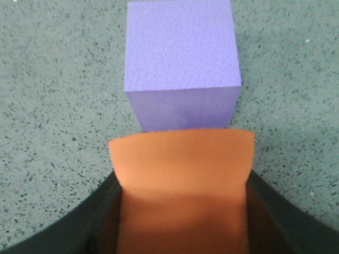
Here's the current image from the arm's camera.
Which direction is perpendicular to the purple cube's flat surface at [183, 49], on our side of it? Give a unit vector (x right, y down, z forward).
[-0.09, -0.38, -0.92]
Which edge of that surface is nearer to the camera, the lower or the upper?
The lower edge.
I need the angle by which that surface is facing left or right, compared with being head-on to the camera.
4 degrees left.
